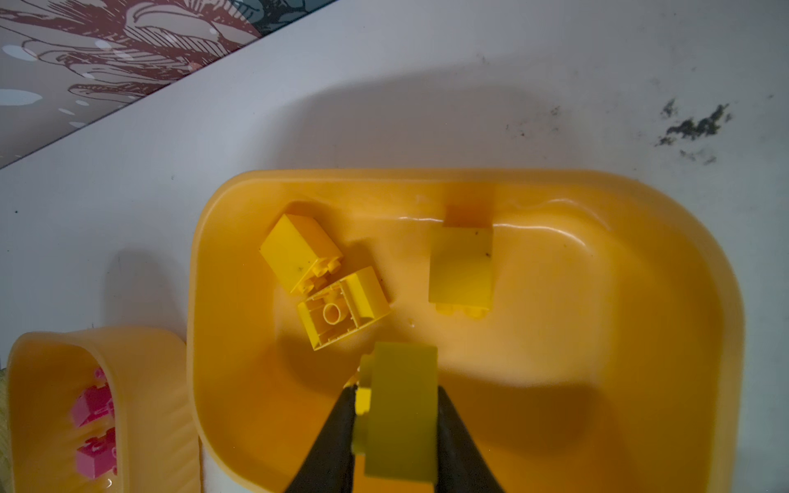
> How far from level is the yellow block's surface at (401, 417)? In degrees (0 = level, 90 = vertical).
42°
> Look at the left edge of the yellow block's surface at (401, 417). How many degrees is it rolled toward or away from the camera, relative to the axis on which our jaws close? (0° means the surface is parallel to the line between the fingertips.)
0°
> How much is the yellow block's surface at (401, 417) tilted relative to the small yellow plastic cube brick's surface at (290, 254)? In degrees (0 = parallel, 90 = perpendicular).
43°
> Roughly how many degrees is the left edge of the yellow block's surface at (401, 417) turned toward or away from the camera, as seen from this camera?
Toward the camera by 2°
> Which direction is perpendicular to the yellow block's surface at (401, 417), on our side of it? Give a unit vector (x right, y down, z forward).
(0.01, -0.60, -0.80)
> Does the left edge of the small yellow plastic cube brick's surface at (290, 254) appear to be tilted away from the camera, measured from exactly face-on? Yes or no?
Yes
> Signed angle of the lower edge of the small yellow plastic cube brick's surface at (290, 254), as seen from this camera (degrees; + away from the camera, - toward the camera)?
4
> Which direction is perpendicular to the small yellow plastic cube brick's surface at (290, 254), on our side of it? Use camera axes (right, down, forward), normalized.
(-0.34, 0.04, -0.94)
